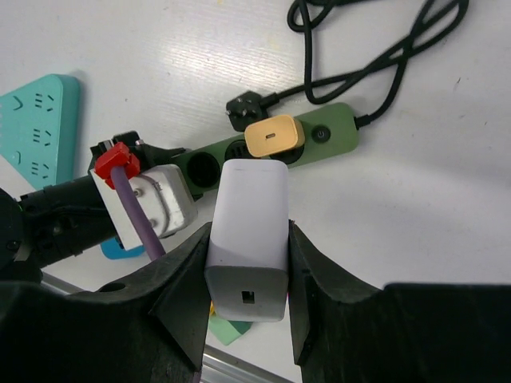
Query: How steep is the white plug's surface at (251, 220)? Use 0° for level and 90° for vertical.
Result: 55 degrees
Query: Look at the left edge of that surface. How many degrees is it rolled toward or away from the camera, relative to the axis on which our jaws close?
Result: 2 degrees toward the camera
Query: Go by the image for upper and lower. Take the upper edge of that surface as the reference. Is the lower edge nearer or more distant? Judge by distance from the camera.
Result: nearer
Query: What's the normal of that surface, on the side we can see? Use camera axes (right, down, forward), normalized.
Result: [0.01, -0.64, -0.77]
